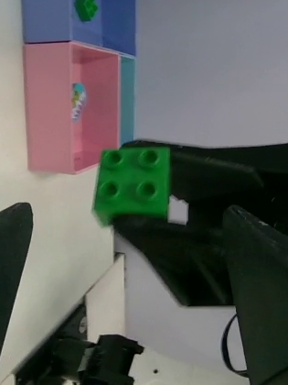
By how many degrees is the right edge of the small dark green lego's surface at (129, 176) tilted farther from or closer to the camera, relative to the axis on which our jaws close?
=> 6 deg closer.
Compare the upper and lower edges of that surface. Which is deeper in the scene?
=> Upper.
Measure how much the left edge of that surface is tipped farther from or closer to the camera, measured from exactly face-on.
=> 8 deg farther.
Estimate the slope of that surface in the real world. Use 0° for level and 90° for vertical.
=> 79 deg.
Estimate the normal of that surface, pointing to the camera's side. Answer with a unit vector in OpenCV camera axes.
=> (-0.09, -0.32, -0.94)
